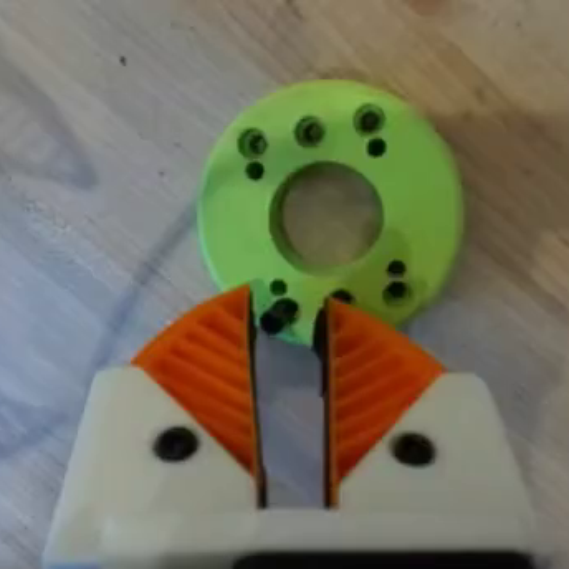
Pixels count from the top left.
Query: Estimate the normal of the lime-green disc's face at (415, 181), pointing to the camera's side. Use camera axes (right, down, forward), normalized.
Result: x=-0.13, y=0.21, z=-0.97
